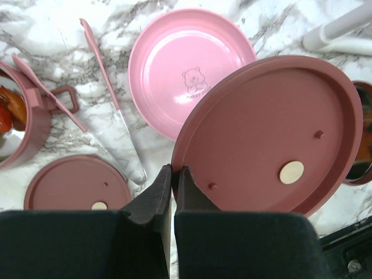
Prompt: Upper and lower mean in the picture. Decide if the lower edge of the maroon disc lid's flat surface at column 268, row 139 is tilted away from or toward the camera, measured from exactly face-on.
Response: away from the camera

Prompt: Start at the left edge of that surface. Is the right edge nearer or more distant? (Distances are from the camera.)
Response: more distant

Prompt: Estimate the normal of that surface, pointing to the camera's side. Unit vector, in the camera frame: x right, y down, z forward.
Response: [0.22, 0.42, -0.88]

